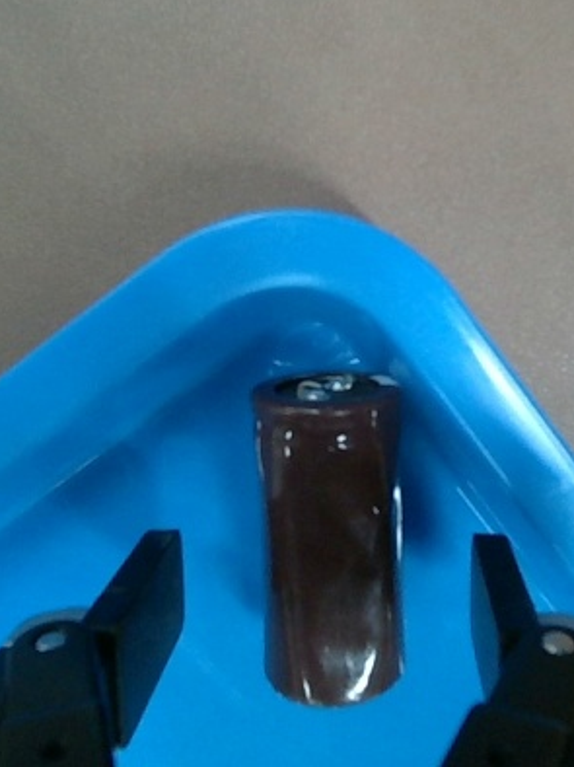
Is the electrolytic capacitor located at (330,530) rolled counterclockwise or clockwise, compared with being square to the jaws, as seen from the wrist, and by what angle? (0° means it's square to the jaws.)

Counterclockwise by 2°

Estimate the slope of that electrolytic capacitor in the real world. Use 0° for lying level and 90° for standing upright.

1°

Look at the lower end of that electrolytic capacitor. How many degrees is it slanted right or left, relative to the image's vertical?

Right by 4°

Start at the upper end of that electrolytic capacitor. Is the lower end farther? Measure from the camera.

Yes

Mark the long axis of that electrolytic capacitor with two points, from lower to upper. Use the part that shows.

(344,704) and (319,374)

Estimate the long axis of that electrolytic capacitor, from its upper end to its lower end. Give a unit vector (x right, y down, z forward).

x=0.08, y=0.96, z=0.26

